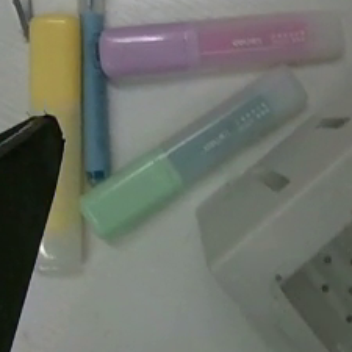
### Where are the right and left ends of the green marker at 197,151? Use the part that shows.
299,82 and 90,225

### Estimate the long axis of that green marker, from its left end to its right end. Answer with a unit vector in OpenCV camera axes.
[0.83, -0.56, 0.00]

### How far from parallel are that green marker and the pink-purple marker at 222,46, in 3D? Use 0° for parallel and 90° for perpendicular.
27°.

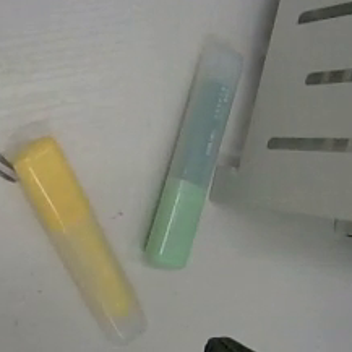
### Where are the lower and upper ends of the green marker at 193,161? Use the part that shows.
163,269 and 225,45

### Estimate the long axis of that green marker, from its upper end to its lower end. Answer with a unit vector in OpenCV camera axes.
[-0.25, 0.95, -0.16]

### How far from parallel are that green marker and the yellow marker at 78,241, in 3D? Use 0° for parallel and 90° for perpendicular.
49°.

